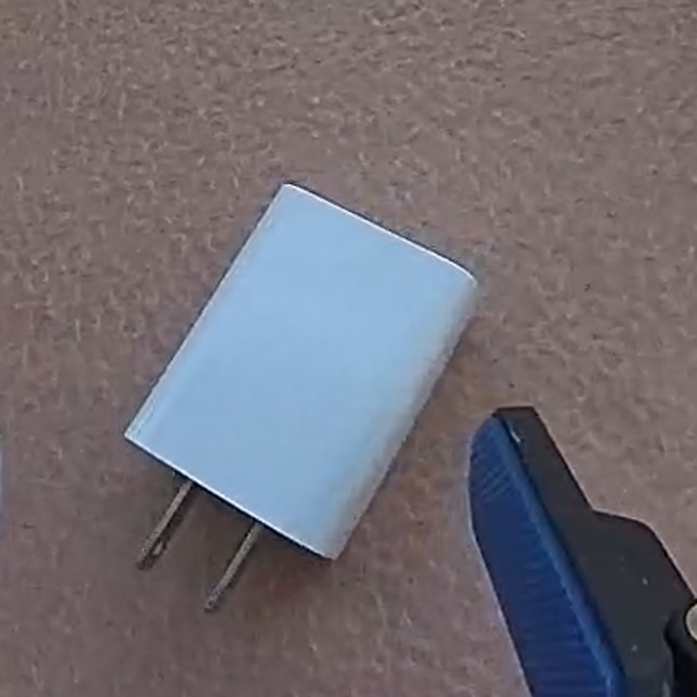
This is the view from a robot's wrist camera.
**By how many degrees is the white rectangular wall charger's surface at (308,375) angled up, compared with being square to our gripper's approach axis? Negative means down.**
39

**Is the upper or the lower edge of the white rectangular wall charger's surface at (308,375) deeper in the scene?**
The upper edge

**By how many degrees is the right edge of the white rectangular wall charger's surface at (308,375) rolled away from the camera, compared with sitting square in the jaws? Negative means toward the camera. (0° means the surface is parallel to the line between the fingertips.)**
-12

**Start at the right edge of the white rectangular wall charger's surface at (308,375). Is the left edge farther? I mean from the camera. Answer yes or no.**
Yes

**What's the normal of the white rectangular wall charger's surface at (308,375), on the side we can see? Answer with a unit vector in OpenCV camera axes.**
(-0.10, -0.24, -0.97)

